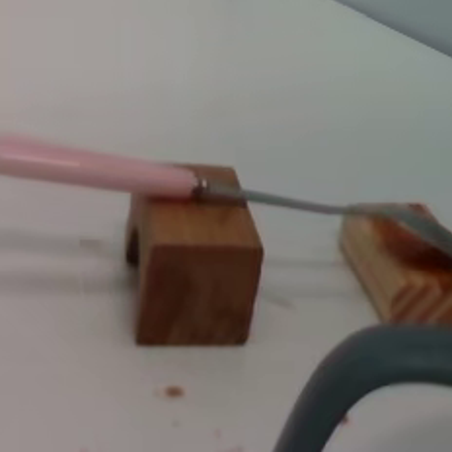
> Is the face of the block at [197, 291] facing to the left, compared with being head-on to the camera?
No
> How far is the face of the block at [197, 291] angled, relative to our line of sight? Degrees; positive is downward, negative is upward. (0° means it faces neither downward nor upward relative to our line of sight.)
24
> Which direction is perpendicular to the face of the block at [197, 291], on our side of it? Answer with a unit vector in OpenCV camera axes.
(0.17, 0.37, -0.91)
